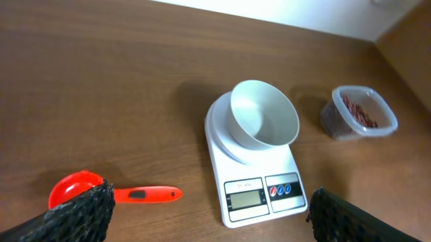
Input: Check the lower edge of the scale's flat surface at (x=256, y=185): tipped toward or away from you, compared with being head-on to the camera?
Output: toward me
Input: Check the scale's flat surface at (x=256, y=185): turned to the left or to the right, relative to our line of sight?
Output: to the right
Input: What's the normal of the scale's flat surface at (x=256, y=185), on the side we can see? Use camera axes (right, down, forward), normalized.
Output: x=0.38, y=-0.39, z=-0.84
